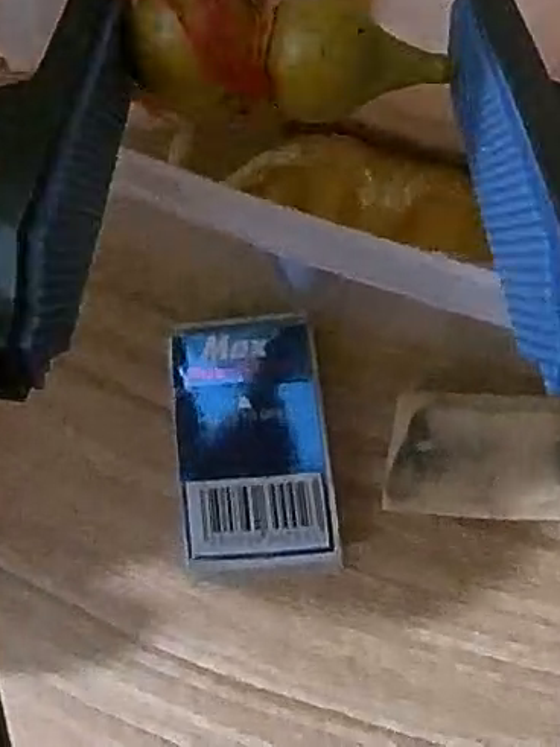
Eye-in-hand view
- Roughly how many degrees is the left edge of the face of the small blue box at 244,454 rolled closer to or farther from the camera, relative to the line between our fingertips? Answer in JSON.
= {"direction": "farther", "degrees": 10}
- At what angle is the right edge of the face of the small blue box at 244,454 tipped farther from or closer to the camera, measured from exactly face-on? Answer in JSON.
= {"direction": "closer", "degrees": 12}
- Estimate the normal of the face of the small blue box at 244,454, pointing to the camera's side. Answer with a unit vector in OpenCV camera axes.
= x=-0.17, y=-0.15, z=-0.97
